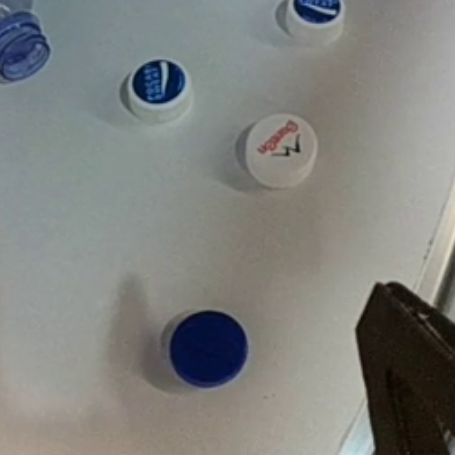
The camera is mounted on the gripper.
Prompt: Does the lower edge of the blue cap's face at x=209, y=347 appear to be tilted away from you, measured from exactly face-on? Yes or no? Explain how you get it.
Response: Normal (right, down, forward): x=0.05, y=-0.38, z=-0.93
Result: No

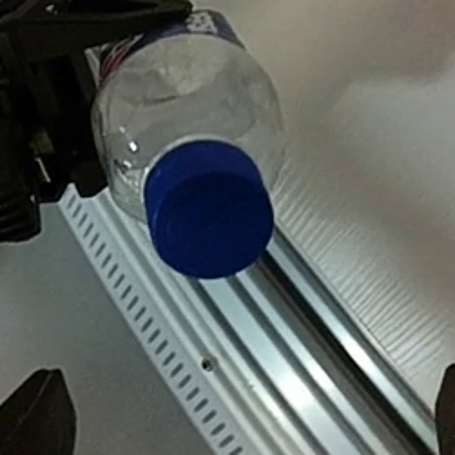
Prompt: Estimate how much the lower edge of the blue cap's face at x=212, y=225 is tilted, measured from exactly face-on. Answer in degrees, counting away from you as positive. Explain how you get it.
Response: Normal (right, down, forward): x=0.08, y=0.46, z=-0.89
Result: 27

